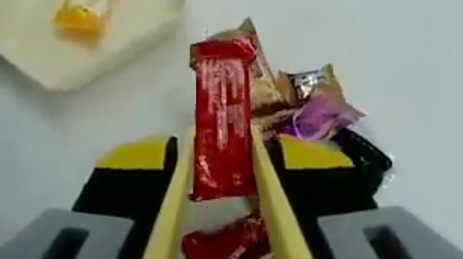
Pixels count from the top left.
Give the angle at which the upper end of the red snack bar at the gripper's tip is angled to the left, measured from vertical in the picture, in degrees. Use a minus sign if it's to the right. 1
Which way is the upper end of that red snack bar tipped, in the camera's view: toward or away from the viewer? Away
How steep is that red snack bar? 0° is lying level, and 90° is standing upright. 7 degrees
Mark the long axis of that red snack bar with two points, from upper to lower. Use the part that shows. (221, 35) and (224, 201)
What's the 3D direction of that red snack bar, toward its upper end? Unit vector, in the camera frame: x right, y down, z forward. x=-0.03, y=-0.89, z=0.46
